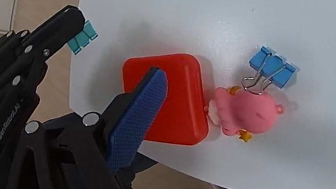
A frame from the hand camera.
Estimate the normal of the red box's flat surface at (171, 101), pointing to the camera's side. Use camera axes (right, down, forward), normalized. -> x=-0.57, y=0.14, z=-0.81
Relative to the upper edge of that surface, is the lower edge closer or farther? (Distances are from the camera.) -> farther
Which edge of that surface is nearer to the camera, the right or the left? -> right
